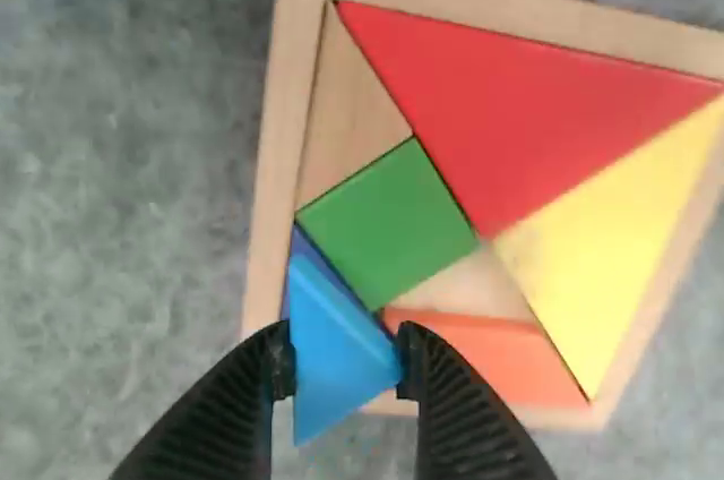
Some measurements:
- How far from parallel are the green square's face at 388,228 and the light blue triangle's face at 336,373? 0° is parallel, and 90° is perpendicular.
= 16 degrees
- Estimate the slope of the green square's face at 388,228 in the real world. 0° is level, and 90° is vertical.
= 1 degree
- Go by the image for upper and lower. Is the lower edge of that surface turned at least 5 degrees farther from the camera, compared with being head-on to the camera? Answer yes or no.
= yes
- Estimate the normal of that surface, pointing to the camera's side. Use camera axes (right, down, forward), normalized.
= (0.09, 0.41, -0.91)
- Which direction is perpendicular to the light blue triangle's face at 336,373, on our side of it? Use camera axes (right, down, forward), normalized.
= (-0.03, 0.16, -0.99)
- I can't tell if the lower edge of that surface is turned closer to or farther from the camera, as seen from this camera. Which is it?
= farther
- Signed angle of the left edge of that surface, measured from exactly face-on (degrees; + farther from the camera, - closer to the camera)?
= 4
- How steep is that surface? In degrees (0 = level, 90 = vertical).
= 16 degrees
